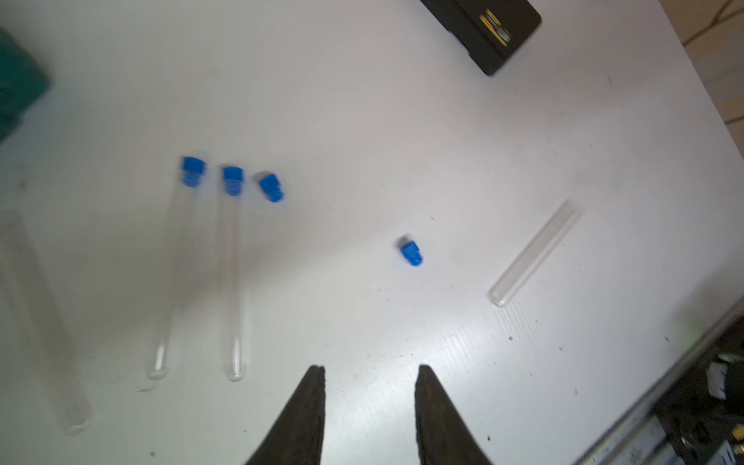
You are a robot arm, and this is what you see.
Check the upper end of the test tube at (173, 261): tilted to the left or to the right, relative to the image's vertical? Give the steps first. Ends: upper (188, 155); lower (157, 379)
Result: right
